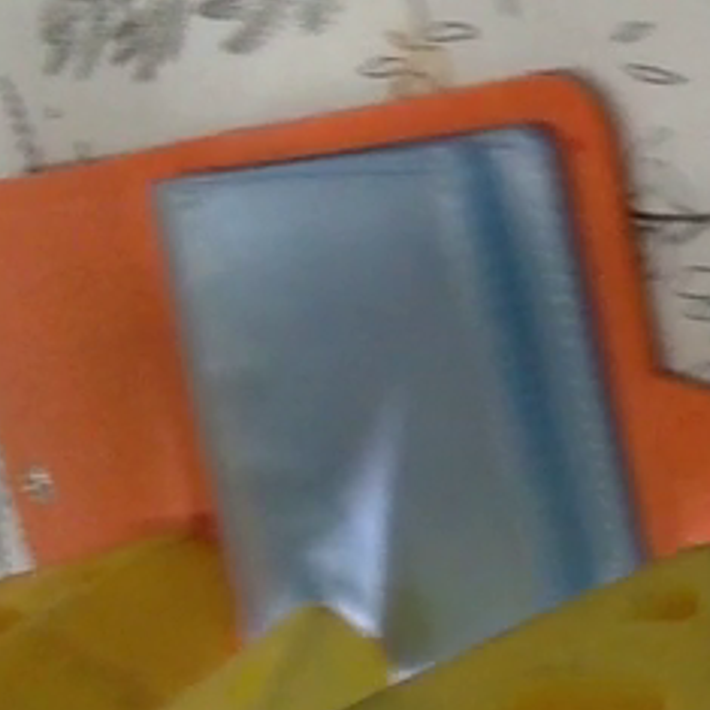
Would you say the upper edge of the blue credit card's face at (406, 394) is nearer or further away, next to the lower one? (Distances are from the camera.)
nearer

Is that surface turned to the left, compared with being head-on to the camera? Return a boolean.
true

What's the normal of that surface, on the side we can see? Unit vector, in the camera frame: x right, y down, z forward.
x=-0.78, y=0.27, z=-0.56

